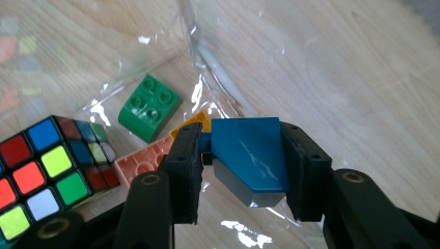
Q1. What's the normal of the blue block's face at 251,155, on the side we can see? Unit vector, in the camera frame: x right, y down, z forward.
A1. x=-0.05, y=-0.55, z=-0.84

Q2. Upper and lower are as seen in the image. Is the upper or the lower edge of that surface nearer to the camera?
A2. lower

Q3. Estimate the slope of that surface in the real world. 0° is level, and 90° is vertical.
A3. 27 degrees

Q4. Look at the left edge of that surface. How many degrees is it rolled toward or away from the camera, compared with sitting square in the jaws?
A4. 3 degrees away

